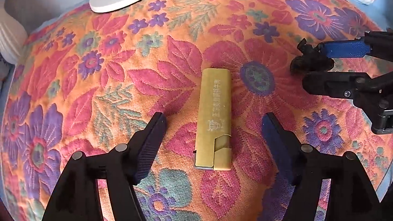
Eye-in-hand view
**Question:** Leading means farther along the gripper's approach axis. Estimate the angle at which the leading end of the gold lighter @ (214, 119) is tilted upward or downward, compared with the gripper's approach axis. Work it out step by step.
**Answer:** Ends: upper (218, 68); lower (210, 169)
Axis, lower to upper (right, down, forward): x=0.12, y=-0.91, z=0.39
Fingers: x=0.08, y=-0.48, z=0.87
Result: Upward by 38°

